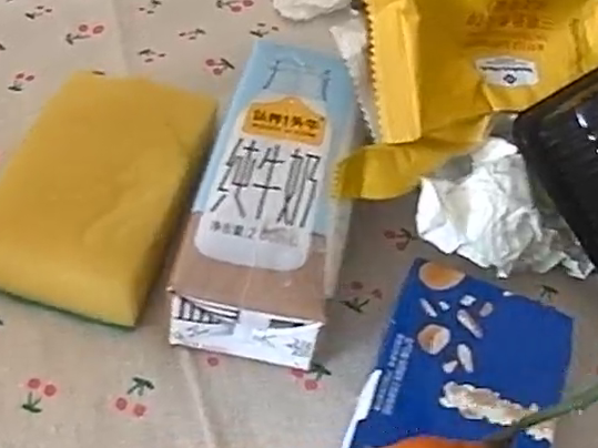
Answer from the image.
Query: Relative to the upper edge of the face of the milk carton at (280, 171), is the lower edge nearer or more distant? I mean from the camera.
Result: nearer
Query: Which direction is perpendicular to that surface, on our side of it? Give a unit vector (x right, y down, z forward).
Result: (0.11, -0.60, -0.79)
